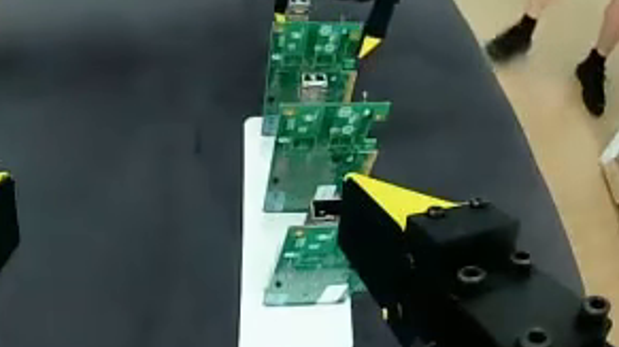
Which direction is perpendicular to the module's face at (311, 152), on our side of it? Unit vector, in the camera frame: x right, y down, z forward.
[0.09, 0.82, -0.56]
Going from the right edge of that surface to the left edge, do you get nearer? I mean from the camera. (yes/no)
Yes.
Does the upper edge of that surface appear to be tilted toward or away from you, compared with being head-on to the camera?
Toward me.
